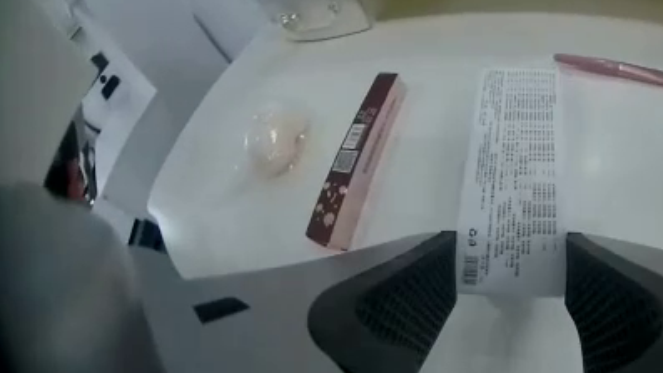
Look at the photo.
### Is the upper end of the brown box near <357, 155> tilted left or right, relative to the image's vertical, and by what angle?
22° right

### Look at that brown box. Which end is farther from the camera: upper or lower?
the upper end

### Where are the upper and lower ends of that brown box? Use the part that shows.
<395, 73> and <325, 246>

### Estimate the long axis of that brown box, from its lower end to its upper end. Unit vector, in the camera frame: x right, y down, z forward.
[0.36, -0.91, 0.19]

